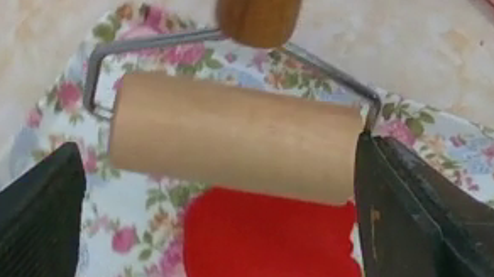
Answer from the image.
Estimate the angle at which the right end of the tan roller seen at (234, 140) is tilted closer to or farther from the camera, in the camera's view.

5 degrees farther

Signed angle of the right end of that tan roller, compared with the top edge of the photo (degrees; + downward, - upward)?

10

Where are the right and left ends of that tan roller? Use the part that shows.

(358, 163) and (111, 118)

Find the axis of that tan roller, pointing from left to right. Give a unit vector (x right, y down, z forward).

(0.98, 0.18, 0.10)

